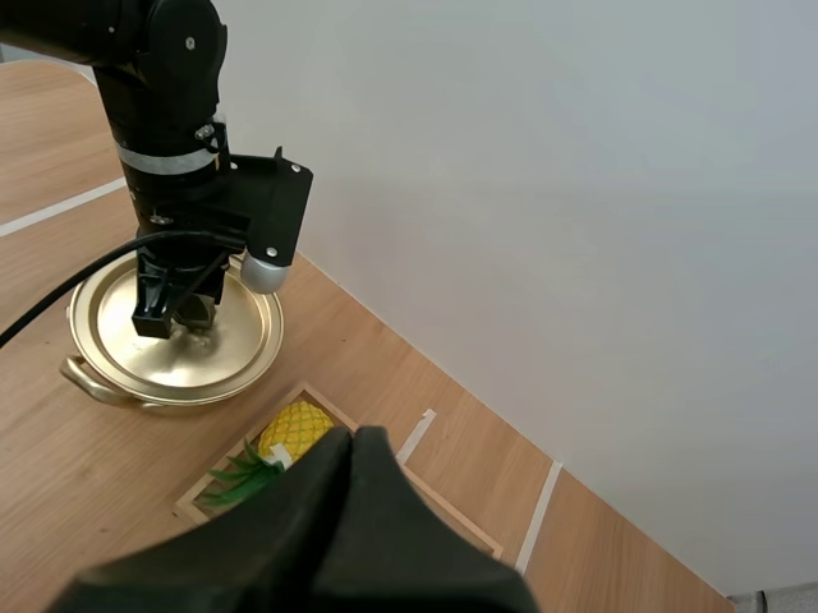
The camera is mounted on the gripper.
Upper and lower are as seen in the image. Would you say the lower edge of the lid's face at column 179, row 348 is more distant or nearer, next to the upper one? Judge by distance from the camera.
nearer
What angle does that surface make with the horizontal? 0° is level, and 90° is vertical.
1 degree
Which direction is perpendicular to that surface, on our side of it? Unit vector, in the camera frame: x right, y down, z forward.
x=0.42, y=-0.58, z=-0.70
